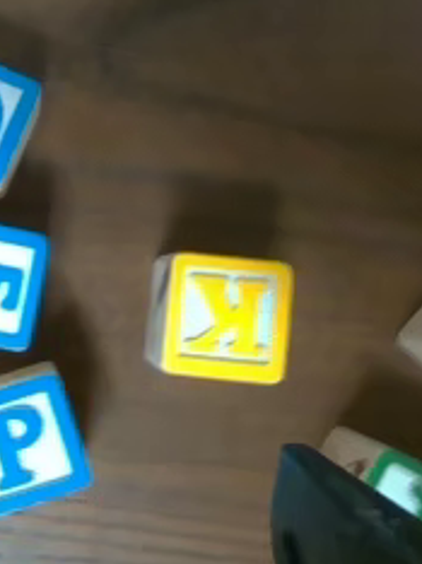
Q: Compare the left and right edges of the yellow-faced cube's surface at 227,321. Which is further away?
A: Right.
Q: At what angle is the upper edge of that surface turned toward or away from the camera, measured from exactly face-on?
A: 3 degrees toward.
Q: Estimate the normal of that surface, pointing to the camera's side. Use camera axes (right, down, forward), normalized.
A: (0.22, 0.00, -0.98)
